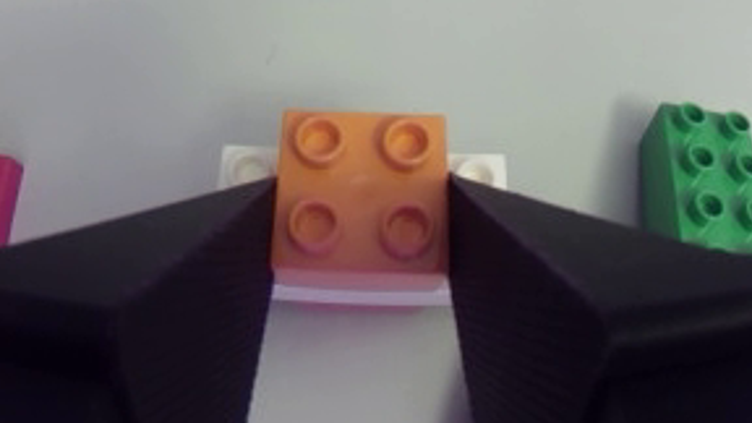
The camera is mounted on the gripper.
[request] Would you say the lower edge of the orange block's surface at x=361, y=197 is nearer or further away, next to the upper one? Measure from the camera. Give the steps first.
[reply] Normal (right, down, forward): x=0.01, y=-0.22, z=-0.98
Result: Nearer
